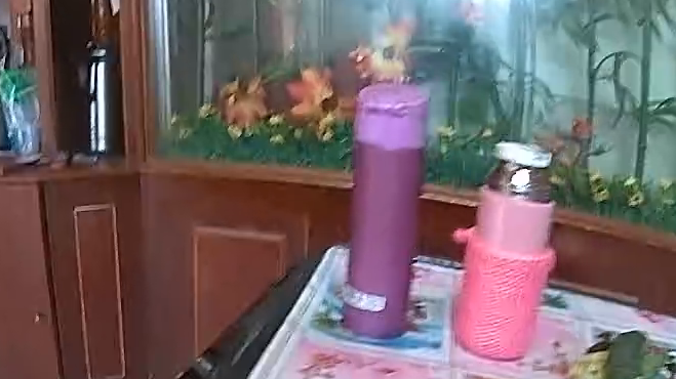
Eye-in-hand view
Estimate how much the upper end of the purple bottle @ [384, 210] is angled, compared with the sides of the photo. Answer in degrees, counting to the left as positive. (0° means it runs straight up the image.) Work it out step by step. Ends: upper [390, 83]; lower [371, 338]
Result: -4
